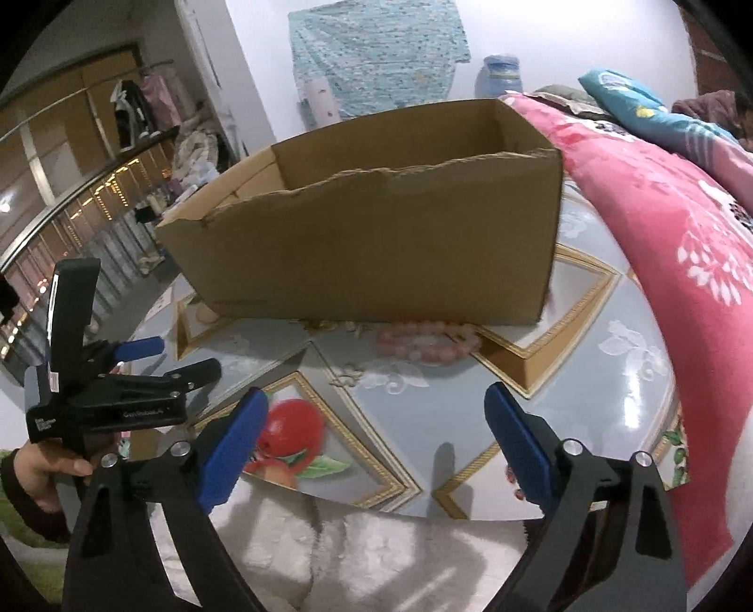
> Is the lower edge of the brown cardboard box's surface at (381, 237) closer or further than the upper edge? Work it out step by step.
Normal (right, down, forward): (-0.23, 0.75, -0.62)
Result: further
